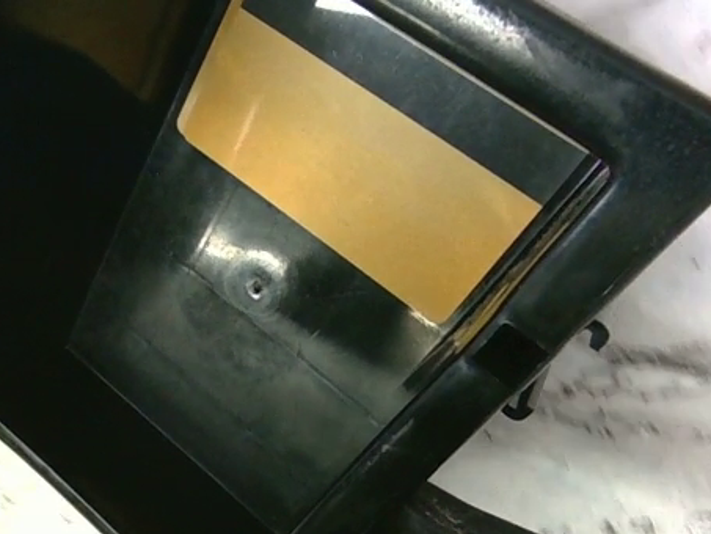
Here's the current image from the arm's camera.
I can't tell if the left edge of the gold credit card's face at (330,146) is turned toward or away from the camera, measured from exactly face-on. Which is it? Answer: Away from the camera
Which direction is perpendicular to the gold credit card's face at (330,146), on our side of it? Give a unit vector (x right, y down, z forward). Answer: [-0.34, 0.24, -0.91]
